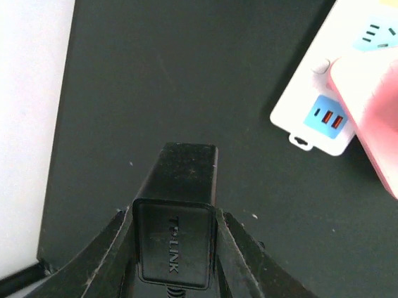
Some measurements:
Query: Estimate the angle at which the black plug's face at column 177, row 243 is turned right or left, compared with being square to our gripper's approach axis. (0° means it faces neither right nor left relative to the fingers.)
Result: 10 degrees left
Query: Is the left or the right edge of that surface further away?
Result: left
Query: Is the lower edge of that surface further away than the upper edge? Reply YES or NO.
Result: YES
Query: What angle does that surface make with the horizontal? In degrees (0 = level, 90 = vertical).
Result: 26 degrees
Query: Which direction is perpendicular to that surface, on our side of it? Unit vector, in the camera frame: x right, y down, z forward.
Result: [-0.10, 0.36, -0.93]
